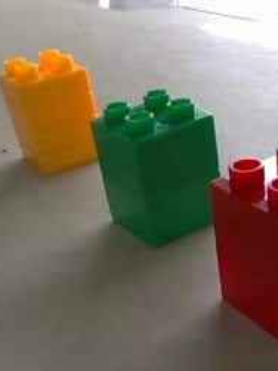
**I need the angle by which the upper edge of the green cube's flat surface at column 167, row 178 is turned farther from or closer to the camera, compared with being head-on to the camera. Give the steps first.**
Normal (right, down, forward): (0.47, 0.26, -0.84)
Result: 17° closer

